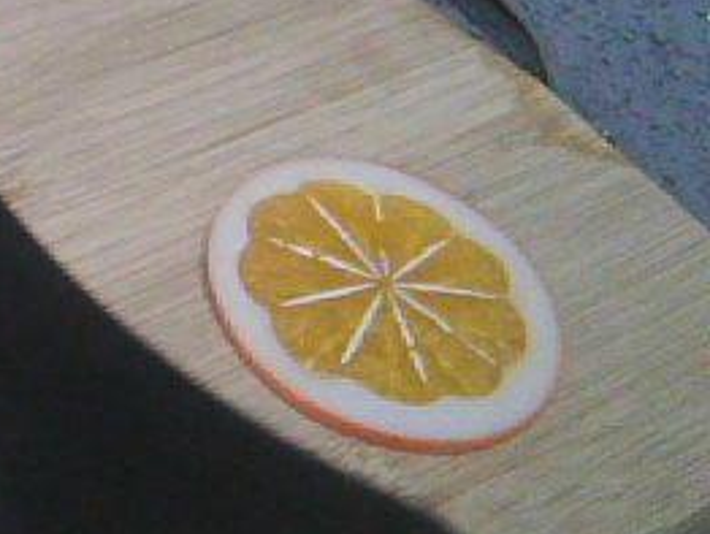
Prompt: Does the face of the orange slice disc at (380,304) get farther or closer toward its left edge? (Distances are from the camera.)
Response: closer

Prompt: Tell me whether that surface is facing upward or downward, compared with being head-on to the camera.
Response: up

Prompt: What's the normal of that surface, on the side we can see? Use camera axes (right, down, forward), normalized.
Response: (0.25, -0.58, -0.78)

